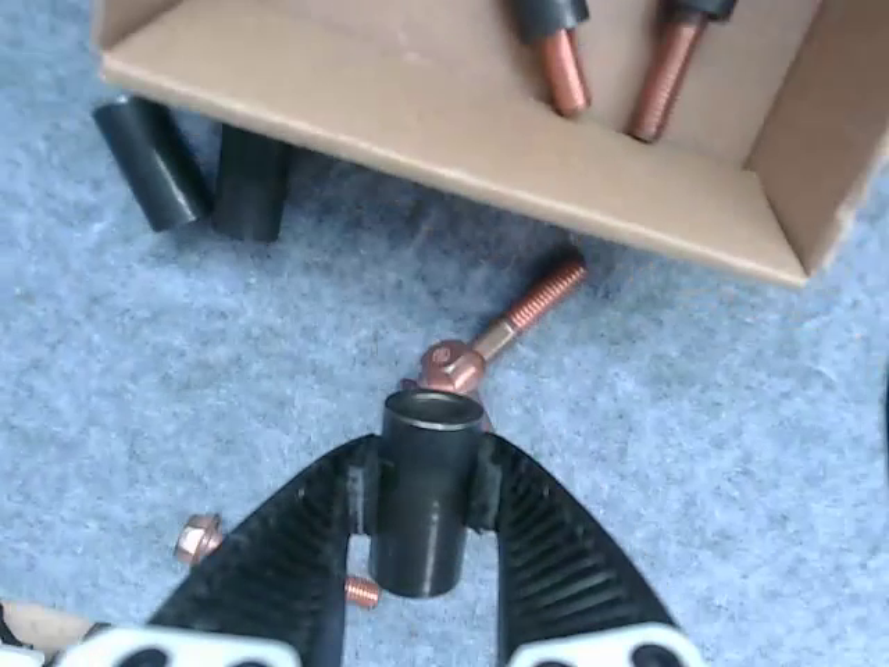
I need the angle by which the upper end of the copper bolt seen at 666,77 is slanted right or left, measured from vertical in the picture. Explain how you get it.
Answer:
Ends: upper 690,8; lower 642,141
Result: Right by 20 degrees
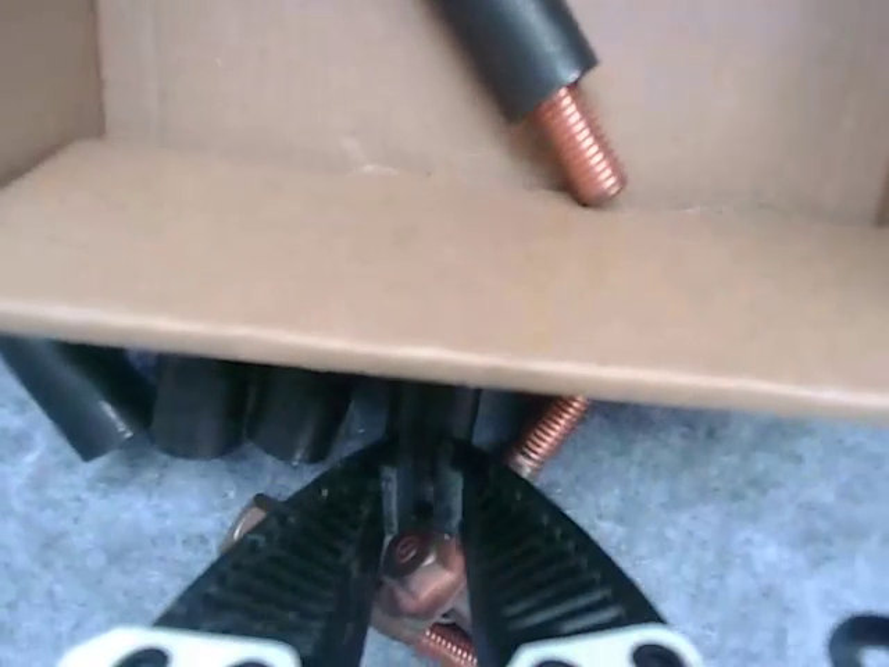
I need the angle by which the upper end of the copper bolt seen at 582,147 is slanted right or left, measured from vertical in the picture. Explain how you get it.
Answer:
Ends: upper 554,93; lower 609,200
Result: Left by 27 degrees
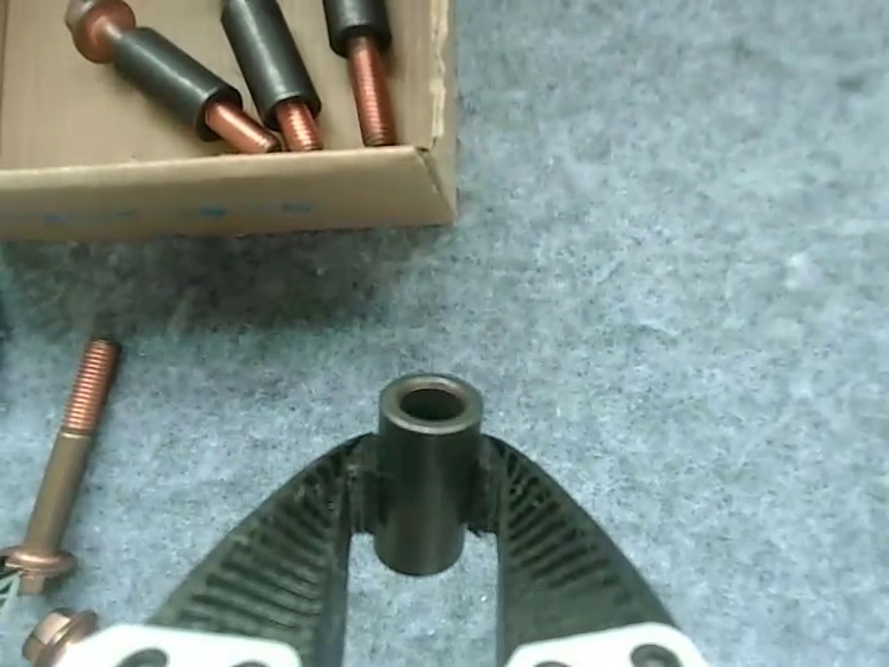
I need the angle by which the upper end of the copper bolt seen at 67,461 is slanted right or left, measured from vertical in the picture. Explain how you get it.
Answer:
Ends: upper 106,340; lower 28,594
Result: Right by 17 degrees
